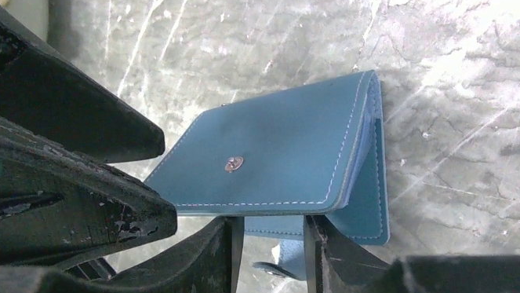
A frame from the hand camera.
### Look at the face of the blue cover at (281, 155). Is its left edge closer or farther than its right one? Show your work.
Normal (right, down, forward): (-0.46, -0.73, -0.51)
Result: Farther

